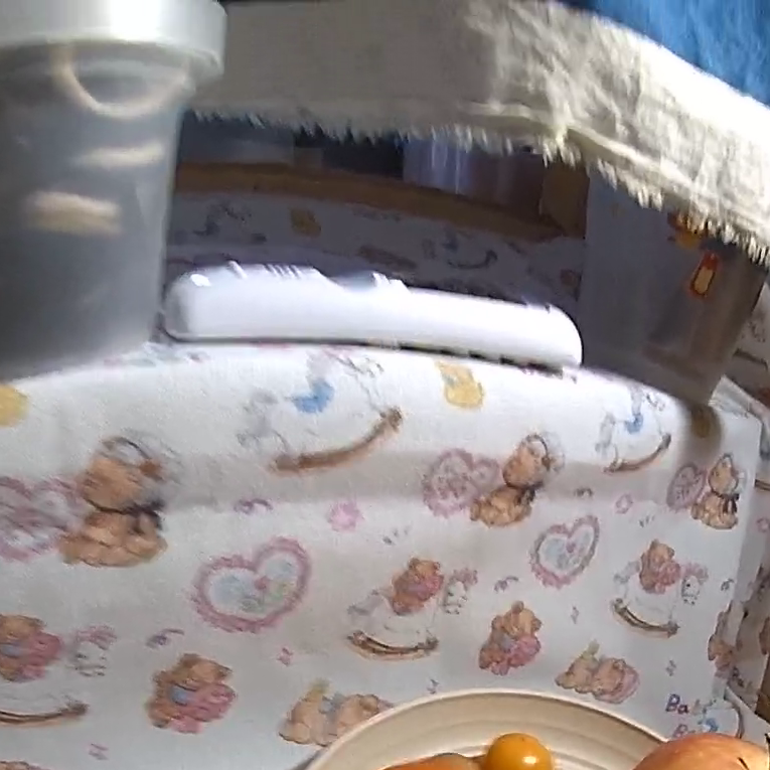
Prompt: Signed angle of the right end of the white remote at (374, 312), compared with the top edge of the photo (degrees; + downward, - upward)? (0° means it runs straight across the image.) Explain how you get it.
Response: Ends: right (582, 351); left (163, 301)
Result: 7

